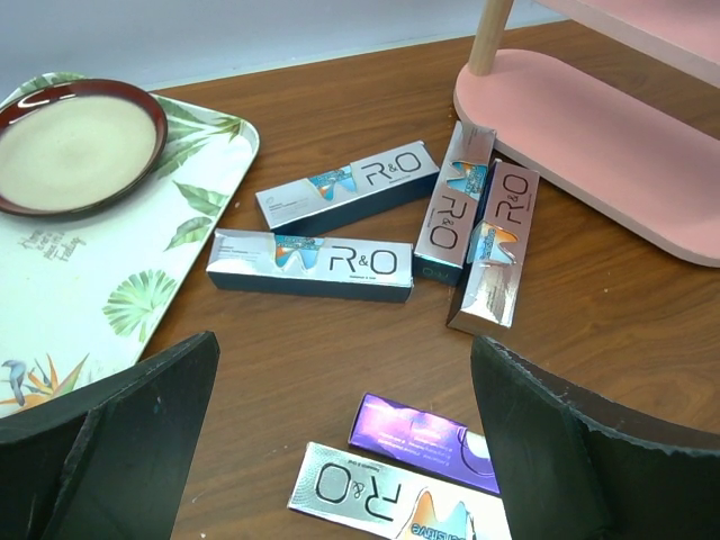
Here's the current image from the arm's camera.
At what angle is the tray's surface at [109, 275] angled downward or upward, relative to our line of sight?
up by 30°
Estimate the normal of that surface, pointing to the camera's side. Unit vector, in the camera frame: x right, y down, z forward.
[0.04, -0.47, -0.88]
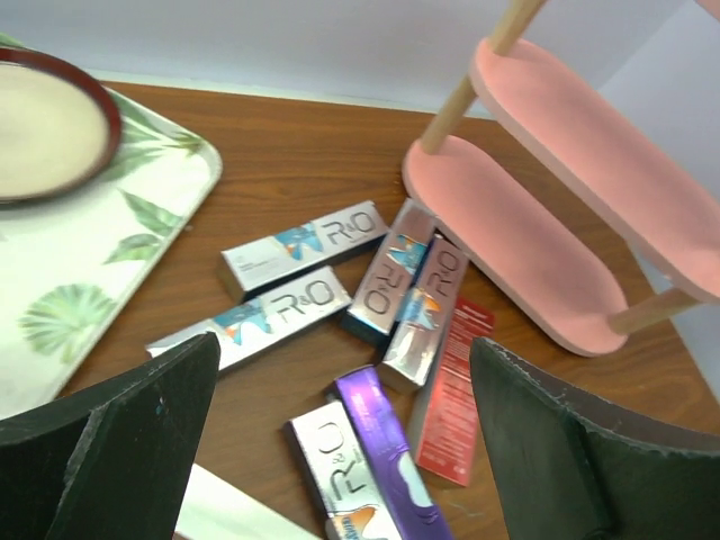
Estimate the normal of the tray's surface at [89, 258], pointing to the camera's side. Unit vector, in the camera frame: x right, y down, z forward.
[0.38, -0.46, -0.80]
